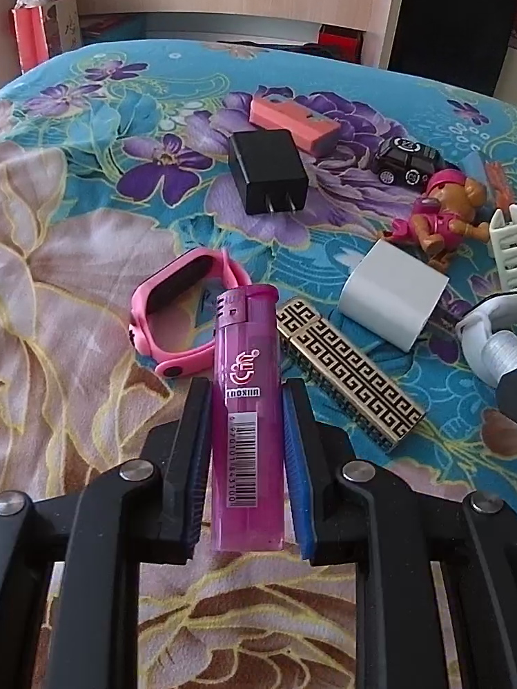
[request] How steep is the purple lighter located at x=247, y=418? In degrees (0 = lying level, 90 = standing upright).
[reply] 7°
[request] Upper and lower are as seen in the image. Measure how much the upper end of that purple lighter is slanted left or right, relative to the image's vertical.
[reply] Left by 2°
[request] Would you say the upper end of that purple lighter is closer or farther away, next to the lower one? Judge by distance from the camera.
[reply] Farther away
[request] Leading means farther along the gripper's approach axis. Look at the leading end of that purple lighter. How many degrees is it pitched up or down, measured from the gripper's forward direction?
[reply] Up by 42°
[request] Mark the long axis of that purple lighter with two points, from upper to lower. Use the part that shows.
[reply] x=242, y=284 and x=251, y=550
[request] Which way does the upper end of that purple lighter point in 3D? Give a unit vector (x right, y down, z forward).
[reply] x=-0.05, y=-0.91, z=0.40
